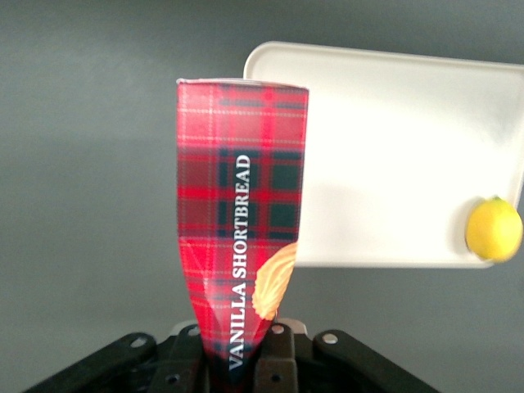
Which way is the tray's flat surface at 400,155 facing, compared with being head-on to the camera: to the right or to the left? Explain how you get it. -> Normal (right, down, forward): [0.09, 0.21, -0.97]
Result: right
